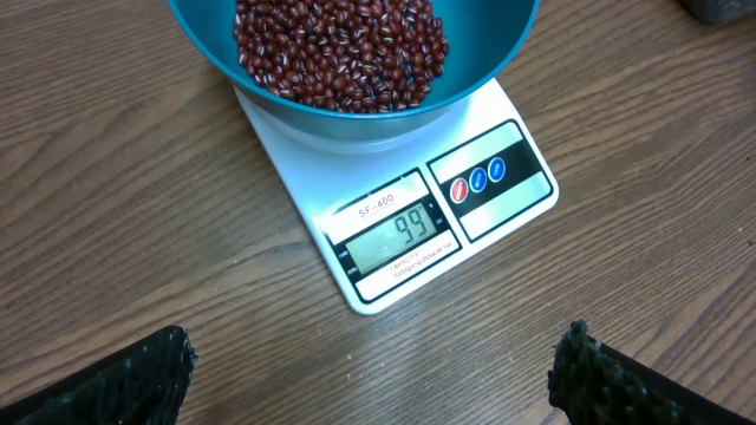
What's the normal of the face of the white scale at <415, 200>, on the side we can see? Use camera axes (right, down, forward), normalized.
(0.15, -0.13, -0.98)
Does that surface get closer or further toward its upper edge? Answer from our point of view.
Further
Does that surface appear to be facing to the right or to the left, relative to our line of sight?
Right
